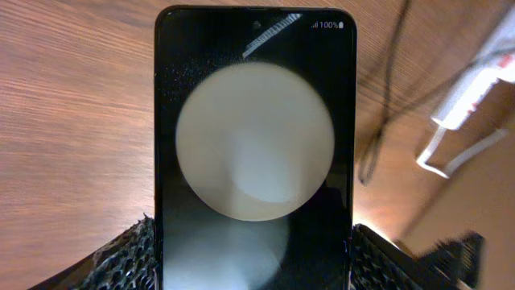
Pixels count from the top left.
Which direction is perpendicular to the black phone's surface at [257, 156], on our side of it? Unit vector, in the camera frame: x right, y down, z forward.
[0.06, 0.09, -0.99]
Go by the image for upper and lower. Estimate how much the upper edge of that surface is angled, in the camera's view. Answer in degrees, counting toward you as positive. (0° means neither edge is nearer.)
8
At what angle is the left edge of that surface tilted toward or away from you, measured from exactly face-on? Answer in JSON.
{"direction": "toward", "degrees": 3}
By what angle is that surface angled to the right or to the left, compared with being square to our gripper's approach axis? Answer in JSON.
{"direction": "right", "degrees": 4}
